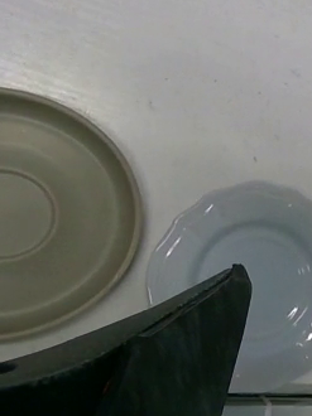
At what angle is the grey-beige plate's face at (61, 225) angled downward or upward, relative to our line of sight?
up by 2°

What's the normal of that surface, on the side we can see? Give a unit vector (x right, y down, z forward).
[0.12, -0.07, -0.99]

